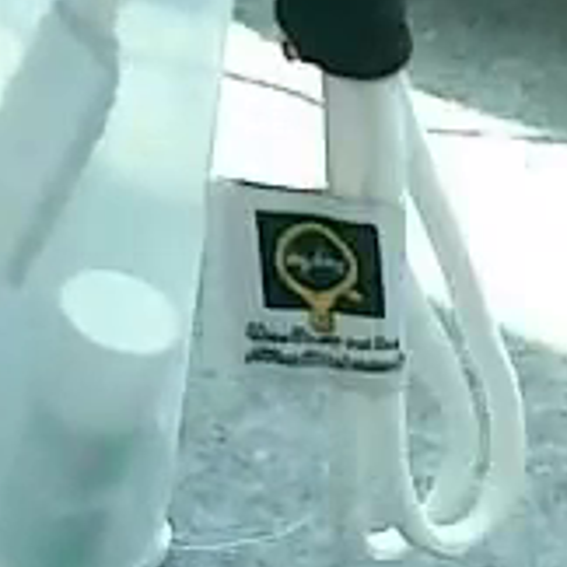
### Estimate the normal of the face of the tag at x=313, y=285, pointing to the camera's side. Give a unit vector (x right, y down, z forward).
[-0.10, 0.36, -0.93]

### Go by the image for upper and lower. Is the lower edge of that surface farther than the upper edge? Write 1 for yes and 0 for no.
1

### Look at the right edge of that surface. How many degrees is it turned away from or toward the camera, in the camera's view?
toward by 5°

